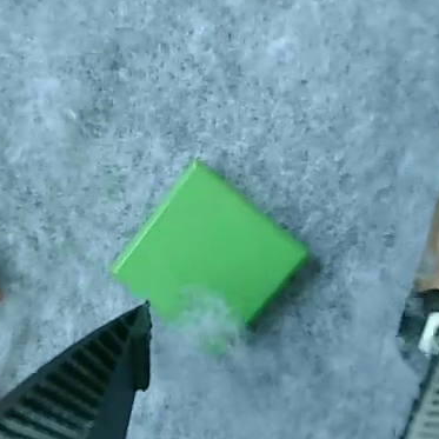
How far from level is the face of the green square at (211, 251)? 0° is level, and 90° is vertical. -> 2°
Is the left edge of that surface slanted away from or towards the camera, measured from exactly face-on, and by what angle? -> 2° away from the camera
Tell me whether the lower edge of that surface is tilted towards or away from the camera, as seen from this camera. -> away from the camera
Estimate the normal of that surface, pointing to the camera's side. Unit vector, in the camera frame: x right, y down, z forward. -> (-0.03, 0.11, -0.99)
